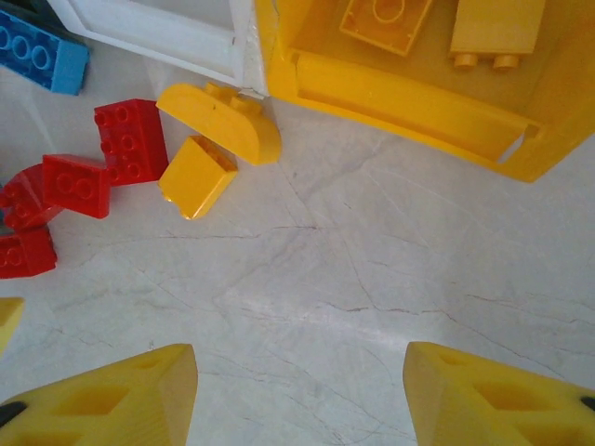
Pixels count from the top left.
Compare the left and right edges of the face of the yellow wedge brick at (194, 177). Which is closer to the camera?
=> the right edge
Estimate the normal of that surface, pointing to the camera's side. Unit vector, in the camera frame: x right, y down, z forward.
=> [-0.30, 0.21, -0.93]
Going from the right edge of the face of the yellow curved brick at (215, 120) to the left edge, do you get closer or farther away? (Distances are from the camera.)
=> farther away
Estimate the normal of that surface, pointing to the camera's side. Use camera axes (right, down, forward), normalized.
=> [-0.32, 0.25, -0.92]
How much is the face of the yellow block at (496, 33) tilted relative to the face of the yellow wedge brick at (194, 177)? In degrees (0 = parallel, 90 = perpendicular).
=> 3 degrees
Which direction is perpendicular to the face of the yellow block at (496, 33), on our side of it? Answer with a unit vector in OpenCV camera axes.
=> [-0.29, 0.27, -0.92]
